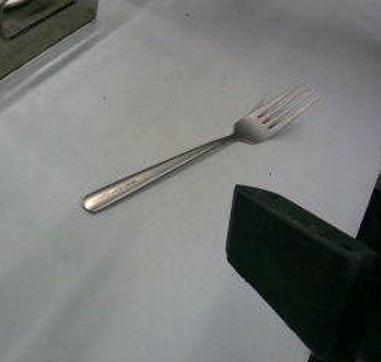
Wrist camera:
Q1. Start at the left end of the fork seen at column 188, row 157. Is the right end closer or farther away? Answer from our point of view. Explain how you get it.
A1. Ends: right column 317, row 98; left column 84, row 205
Axis, left to right (right, down, forward): (0.75, -0.38, 0.54)
Result: farther away

